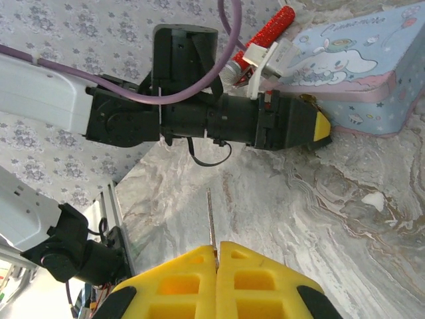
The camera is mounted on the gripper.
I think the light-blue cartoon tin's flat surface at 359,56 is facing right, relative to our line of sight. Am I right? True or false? False.
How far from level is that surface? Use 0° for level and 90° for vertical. 2 degrees.
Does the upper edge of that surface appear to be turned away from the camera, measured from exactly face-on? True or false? True.
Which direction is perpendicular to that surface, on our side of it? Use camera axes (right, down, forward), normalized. [-0.62, -0.56, -0.55]
